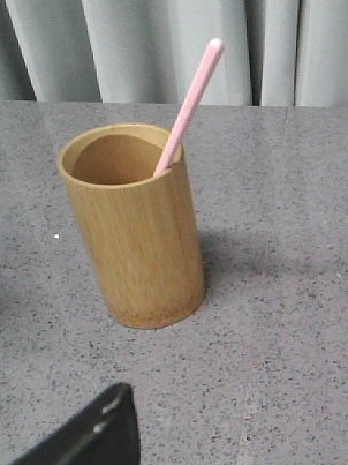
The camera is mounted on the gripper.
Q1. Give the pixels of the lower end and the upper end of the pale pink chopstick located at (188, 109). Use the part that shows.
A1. (157, 177) and (220, 39)

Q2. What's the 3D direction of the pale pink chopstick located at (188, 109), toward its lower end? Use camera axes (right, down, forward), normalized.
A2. (-0.31, 0.58, 0.76)

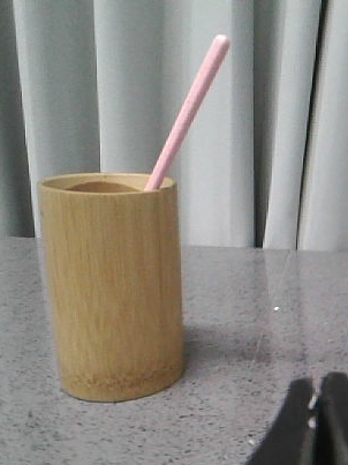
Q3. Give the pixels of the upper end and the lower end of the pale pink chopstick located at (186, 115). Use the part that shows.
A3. (225, 36) and (149, 191)

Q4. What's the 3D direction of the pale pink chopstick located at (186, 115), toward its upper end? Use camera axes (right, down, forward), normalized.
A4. (0.41, -0.78, -0.48)

